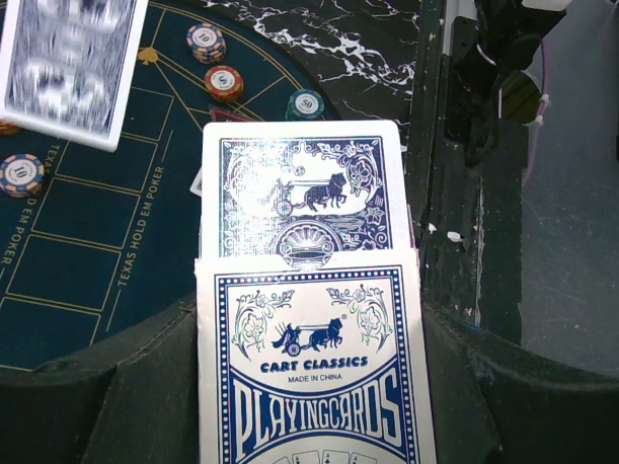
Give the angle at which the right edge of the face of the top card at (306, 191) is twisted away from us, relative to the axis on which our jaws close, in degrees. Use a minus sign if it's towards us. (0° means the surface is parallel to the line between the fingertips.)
2
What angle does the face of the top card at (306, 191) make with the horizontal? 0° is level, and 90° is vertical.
7°.
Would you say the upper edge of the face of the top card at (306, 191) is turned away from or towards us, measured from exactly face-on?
Away from us.
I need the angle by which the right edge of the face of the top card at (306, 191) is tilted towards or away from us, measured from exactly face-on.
1° away from us.
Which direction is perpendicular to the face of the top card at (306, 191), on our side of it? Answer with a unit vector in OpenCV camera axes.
x=0.03, y=-0.30, z=-0.95
